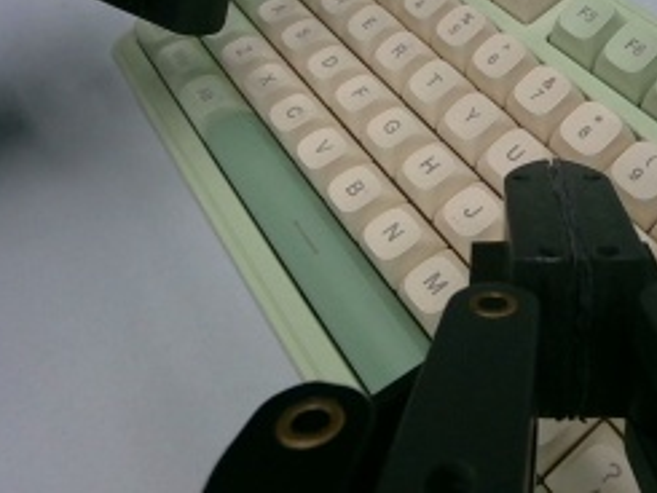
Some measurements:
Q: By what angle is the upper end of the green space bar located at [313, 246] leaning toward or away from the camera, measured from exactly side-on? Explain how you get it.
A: Ends: upper [222, 111]; lower [401, 377]
Axis, lower to upper (right, down, forward): (-0.46, -0.68, 0.57)
Result: Away from the camera by 38°
